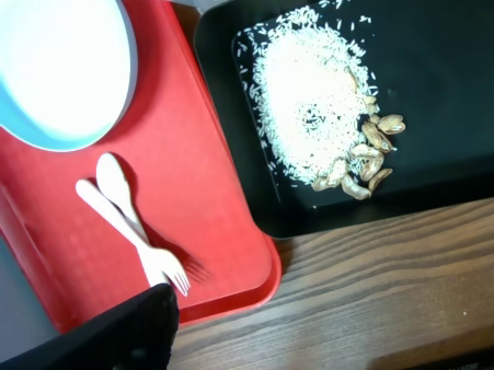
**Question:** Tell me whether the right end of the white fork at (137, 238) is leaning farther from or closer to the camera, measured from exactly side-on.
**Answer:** Closer.

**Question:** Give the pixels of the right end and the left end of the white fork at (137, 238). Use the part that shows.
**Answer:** (193, 288) and (76, 182)

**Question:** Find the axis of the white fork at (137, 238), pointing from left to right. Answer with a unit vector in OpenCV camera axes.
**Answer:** x=0.72, y=0.67, z=-0.18

